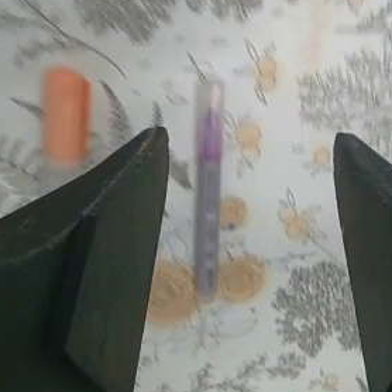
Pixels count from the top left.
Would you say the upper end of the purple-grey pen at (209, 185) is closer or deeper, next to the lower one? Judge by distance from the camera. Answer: Closer
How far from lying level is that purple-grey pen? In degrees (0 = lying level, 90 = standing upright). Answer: 0 degrees
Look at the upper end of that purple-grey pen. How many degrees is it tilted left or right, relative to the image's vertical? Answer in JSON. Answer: {"direction": "right", "degrees": 1}
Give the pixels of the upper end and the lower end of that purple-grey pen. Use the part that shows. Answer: (211, 78) and (206, 301)
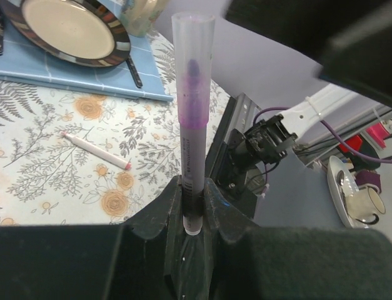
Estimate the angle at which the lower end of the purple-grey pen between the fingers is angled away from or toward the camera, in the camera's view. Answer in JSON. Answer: {"direction": "away", "degrees": 44}
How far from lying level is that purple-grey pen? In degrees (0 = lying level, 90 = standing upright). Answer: 54 degrees
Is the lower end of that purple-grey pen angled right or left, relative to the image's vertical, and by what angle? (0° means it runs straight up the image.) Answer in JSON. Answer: {"direction": "left", "degrees": 1}
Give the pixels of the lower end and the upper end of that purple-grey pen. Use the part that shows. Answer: (191, 234) and (195, 12)
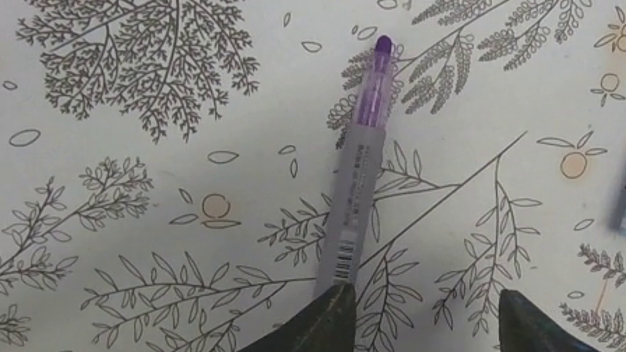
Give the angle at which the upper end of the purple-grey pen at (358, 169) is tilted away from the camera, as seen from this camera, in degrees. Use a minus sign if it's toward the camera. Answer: -1
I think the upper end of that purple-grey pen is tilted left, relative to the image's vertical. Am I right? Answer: Nope
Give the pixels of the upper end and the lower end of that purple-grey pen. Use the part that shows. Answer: (386, 36) and (331, 298)
